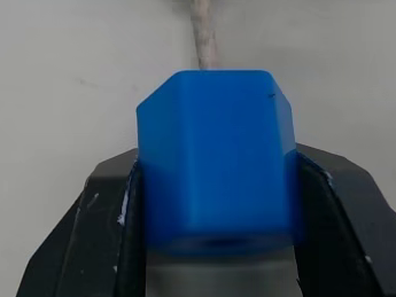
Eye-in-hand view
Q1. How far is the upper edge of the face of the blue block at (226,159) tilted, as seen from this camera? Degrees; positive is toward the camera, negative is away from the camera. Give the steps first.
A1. Normal (right, down, forward): x=0.22, y=-0.28, z=-0.94
Result: -15

